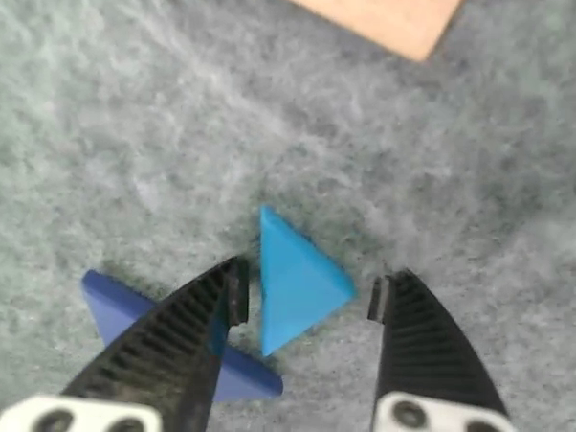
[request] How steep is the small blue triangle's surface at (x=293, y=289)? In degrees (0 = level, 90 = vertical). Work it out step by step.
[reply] Normal (right, down, forward): x=-0.08, y=0.49, z=-0.87
Up: x=-0.01, y=0.49, z=-0.87
Result: 4 degrees
